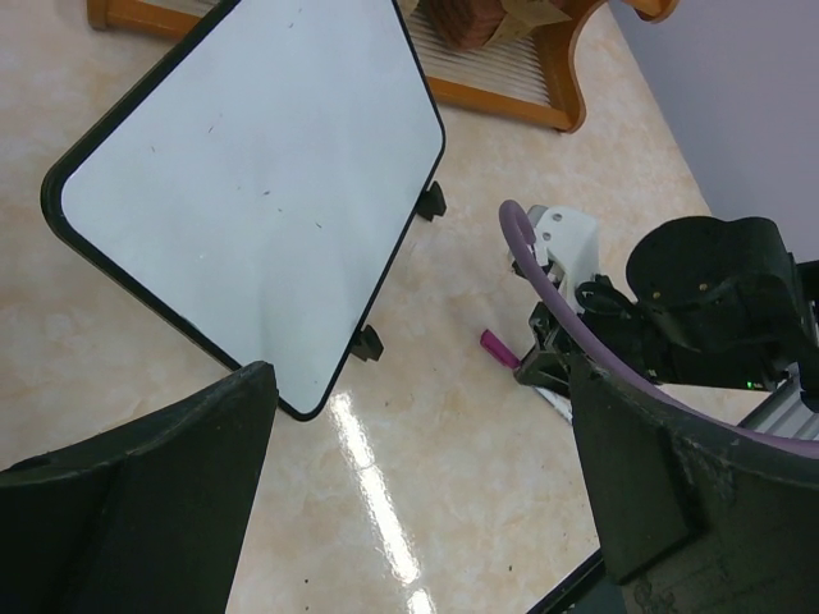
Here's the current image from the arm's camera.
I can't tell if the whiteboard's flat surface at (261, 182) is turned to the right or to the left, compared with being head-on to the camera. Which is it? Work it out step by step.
Normal (right, down, forward): [0.86, 0.08, -0.50]
Result: right

